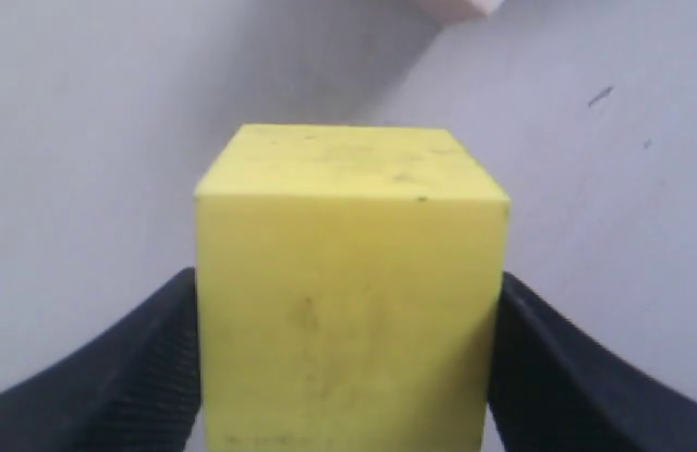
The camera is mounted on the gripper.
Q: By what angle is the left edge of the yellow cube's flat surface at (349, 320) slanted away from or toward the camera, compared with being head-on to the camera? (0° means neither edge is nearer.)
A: 4 degrees toward
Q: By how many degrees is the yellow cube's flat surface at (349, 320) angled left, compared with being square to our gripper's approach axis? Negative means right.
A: -3
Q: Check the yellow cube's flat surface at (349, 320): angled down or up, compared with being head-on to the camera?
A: down
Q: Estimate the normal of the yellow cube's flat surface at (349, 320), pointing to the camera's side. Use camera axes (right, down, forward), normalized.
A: (0.06, 0.34, -0.94)
